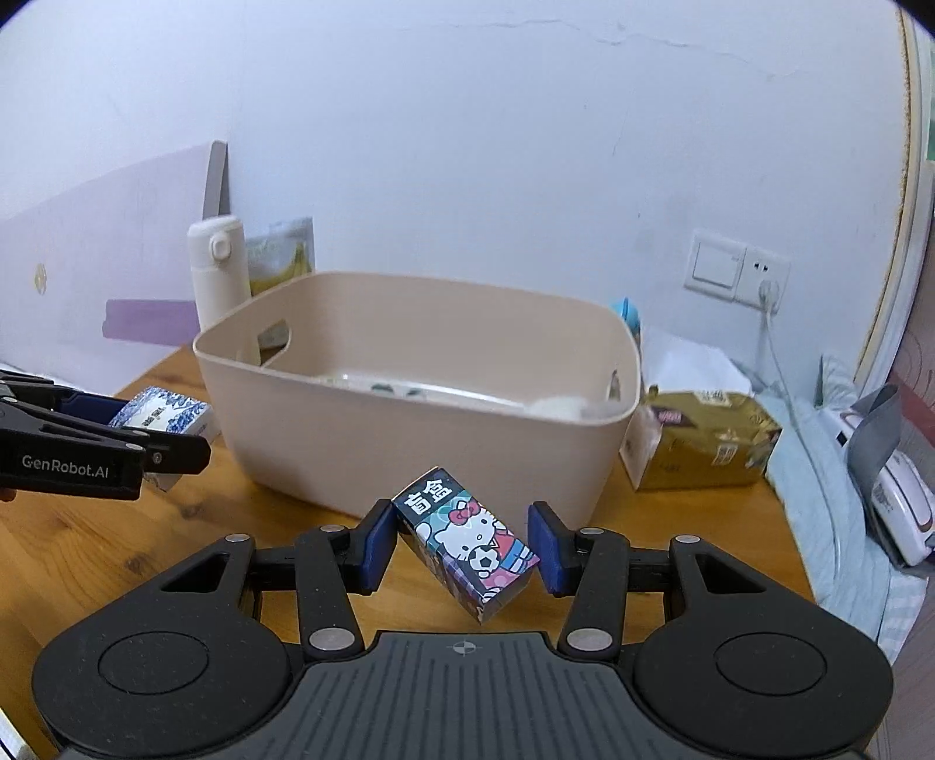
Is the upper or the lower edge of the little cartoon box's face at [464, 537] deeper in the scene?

upper

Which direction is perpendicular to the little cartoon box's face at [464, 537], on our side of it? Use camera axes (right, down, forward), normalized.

[-0.06, -0.73, -0.68]

